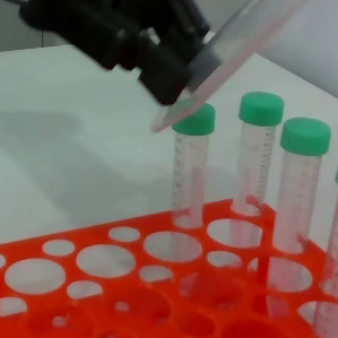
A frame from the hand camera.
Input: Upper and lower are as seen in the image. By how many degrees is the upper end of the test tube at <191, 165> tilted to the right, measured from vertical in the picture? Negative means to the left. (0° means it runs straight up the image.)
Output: 4
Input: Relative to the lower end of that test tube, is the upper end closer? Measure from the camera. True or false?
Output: true
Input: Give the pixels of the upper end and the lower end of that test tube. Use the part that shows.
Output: <196, 103> and <186, 228>
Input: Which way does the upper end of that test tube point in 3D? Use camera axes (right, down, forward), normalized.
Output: (0.05, -0.79, -0.61)
